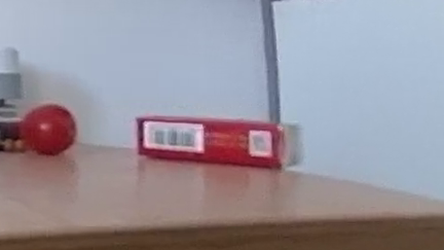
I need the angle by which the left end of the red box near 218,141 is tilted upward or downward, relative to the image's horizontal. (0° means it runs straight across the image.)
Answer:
4° upward
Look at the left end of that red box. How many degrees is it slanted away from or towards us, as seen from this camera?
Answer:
19° away from us
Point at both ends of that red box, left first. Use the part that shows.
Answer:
137,136 and 299,148
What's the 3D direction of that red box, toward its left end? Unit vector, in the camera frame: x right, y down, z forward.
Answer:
[-0.95, -0.02, 0.33]
